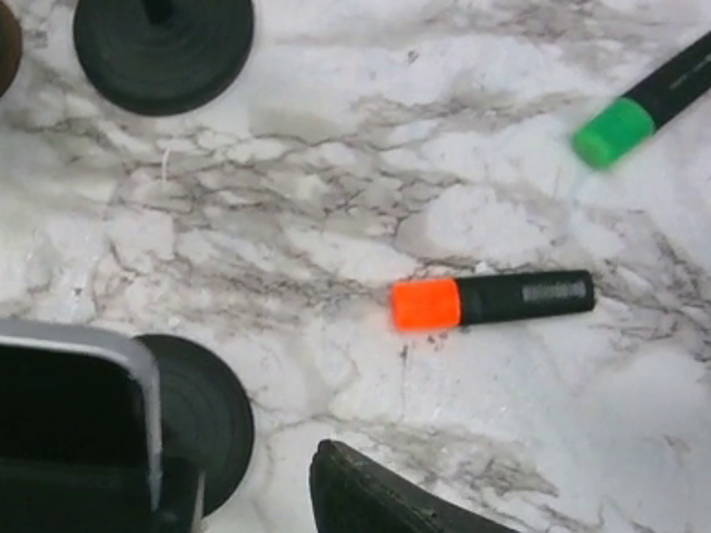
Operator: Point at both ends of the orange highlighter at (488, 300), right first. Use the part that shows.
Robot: (594, 289) and (392, 310)
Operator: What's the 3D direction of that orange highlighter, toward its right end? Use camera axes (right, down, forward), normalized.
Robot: [0.97, -0.09, 0.21]
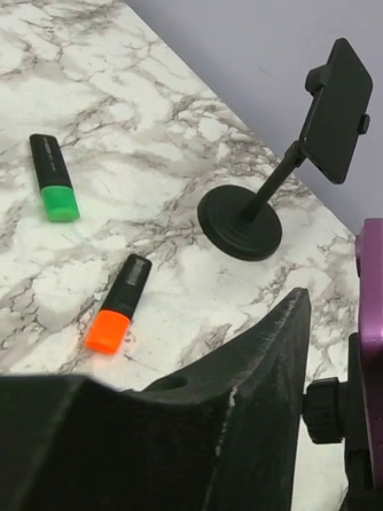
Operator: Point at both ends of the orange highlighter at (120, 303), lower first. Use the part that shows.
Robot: (98, 351) and (142, 257)
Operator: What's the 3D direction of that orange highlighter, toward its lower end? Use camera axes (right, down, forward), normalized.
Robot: [-0.23, 0.71, -0.67]
